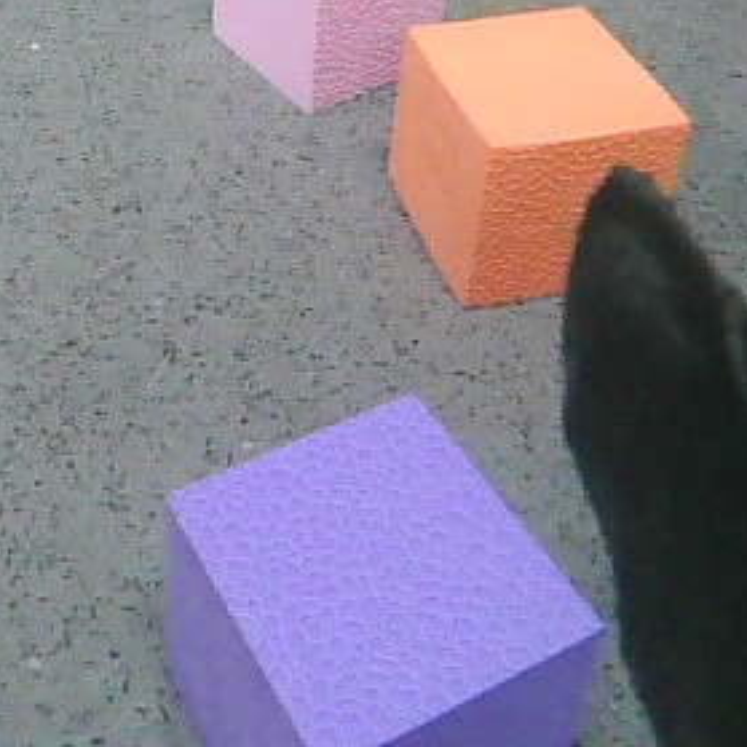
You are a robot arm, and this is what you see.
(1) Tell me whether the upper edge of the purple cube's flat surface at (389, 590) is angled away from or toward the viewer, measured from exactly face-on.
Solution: away from the viewer
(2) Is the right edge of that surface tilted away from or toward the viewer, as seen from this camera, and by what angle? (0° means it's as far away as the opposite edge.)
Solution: away from the viewer by 8 degrees
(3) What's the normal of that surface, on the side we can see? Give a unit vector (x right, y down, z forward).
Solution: [0.10, -0.67, -0.73]
